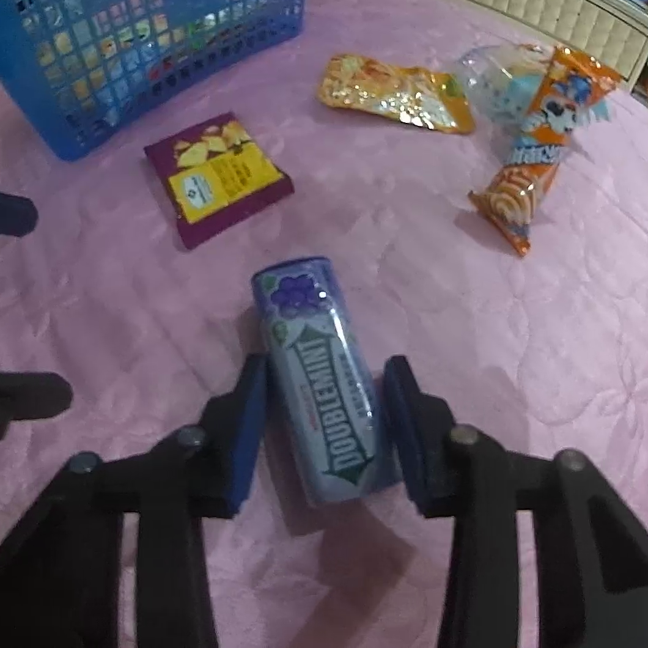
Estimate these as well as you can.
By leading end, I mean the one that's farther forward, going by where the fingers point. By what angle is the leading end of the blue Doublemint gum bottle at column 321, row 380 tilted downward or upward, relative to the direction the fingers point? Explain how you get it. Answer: Ends: upper column 286, row 260; lower column 358, row 498
Axis, lower to upper (right, down, forward): (-0.28, -0.90, 0.32)
Fingers: (0.00, -0.40, 0.92)
Result: up by 47°
